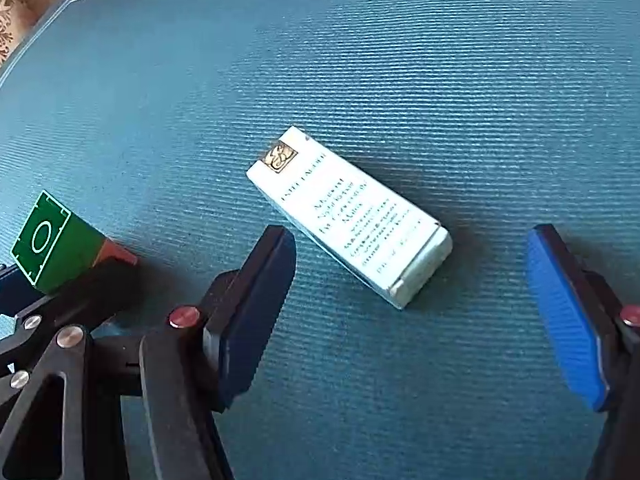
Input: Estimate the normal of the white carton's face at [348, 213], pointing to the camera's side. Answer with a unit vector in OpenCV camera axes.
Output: x=-0.36, y=-0.34, z=-0.87
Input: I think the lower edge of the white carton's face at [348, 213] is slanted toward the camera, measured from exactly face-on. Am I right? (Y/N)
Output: Y
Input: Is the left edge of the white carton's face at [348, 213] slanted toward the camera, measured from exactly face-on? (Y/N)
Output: N
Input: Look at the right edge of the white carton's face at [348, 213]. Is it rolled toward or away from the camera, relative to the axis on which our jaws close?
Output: Toward the camera
